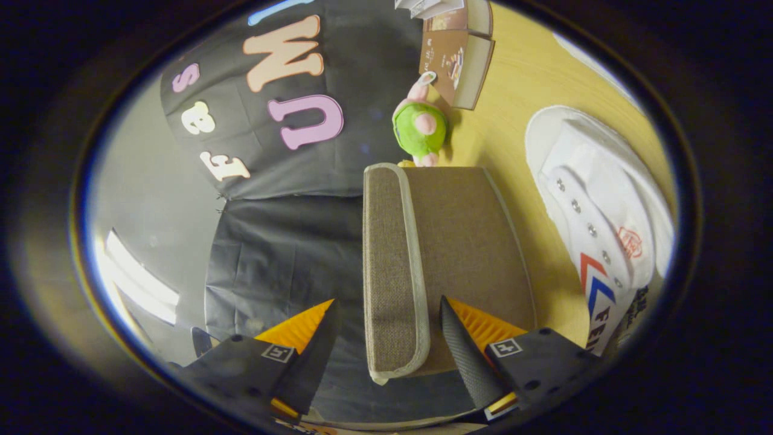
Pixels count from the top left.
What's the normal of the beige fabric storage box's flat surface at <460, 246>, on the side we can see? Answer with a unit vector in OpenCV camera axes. [0.12, -0.53, -0.84]
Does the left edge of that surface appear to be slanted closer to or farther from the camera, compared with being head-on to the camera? closer to the camera
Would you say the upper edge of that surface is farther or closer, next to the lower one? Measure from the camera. farther
